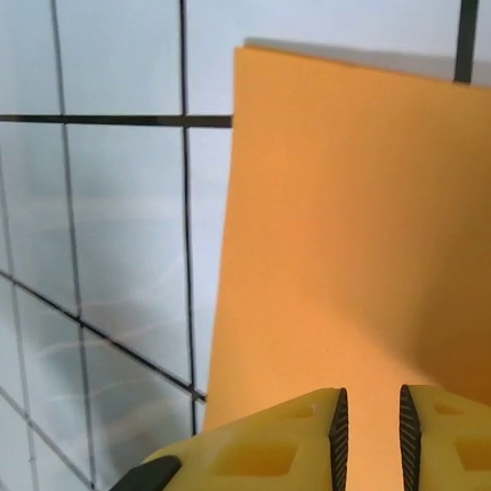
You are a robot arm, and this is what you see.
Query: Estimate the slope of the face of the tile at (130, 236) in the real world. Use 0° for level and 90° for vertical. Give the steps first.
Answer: Normal (right, down, forward): (-0.78, 0.14, -0.61)
Up: (-0.78, 0.14, -0.61)
Result: 0°
